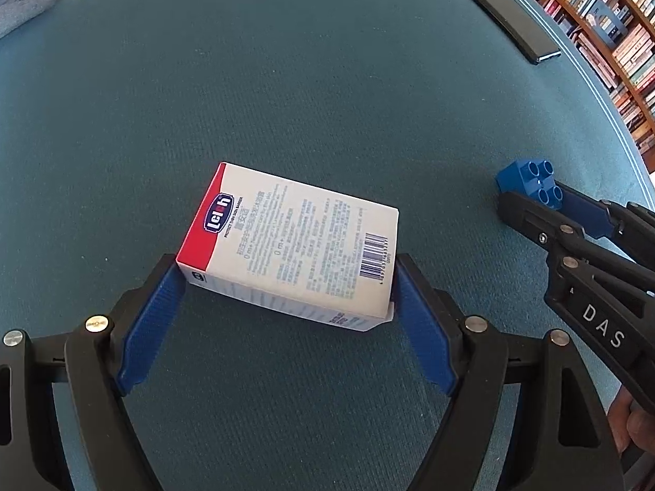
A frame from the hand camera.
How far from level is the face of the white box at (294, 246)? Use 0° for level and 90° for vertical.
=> 8 degrees
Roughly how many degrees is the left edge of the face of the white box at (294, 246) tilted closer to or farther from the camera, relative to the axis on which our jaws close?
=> 3 degrees closer
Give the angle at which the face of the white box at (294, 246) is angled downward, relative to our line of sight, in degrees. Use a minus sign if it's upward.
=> -20
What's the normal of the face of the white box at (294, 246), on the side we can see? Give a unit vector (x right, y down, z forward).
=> x=0.19, y=-0.34, z=-0.92
